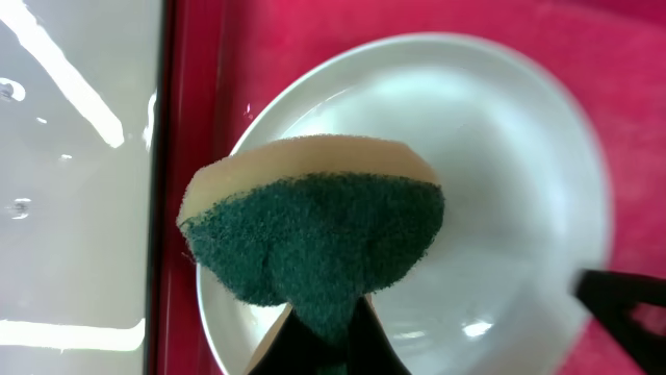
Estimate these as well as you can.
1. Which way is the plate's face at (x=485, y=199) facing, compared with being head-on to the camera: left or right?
Right
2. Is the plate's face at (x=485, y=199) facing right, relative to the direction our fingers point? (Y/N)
Y
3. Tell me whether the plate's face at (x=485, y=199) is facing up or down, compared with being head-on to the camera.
Down
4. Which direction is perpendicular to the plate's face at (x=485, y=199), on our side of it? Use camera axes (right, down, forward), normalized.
x=0.18, y=0.19, z=-0.97
